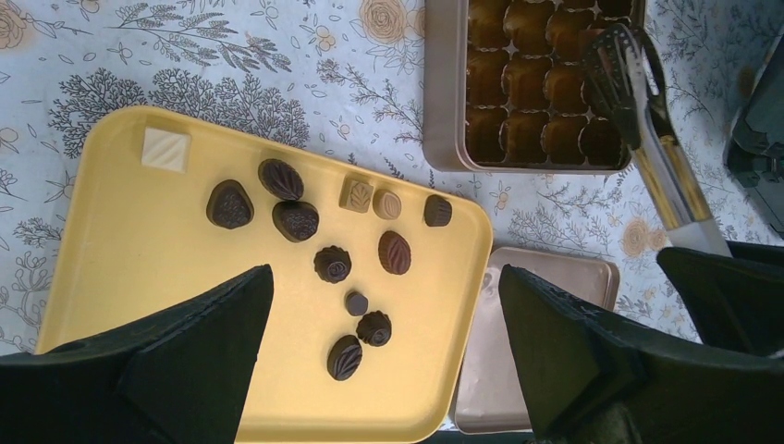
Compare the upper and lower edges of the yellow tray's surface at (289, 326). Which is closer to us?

the upper edge

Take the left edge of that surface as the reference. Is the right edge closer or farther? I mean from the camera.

farther

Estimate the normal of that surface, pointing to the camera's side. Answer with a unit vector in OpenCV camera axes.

x=0.39, y=0.11, z=-0.91

